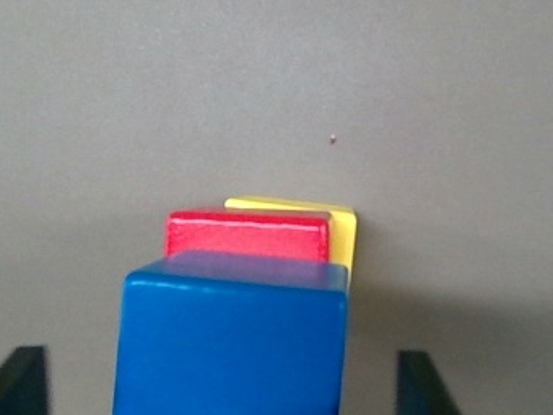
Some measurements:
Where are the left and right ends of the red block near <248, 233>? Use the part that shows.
<166, 229> and <329, 237>
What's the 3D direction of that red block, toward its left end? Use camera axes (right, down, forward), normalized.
[-0.99, -0.04, 0.13]
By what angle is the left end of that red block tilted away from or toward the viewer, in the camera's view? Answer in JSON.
{"direction": "away", "degrees": 10}
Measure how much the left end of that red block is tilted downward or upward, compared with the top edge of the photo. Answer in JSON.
{"direction": "up", "degrees": 3}
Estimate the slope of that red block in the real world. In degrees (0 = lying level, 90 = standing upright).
2 degrees
